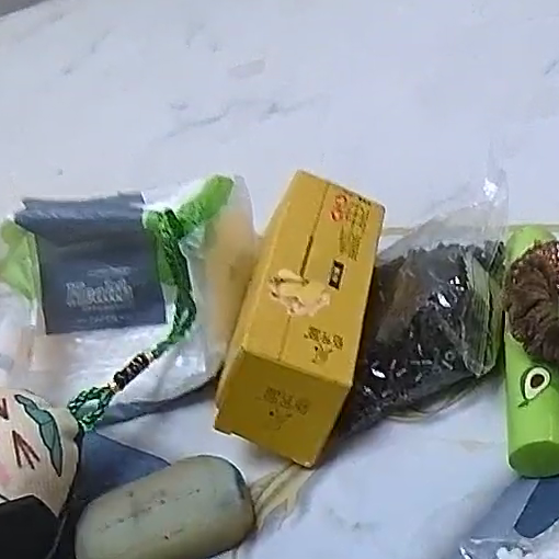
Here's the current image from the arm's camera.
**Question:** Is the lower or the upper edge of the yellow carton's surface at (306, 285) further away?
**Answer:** upper

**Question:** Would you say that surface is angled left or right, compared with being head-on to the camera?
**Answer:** right

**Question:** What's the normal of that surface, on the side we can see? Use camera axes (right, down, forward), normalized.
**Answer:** x=0.27, y=-0.62, z=-0.74

